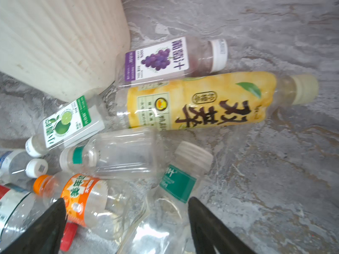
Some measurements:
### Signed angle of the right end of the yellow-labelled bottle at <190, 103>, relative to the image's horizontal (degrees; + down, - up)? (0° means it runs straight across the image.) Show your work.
Ends: right <318, 90>; left <115, 110>
Result: -6

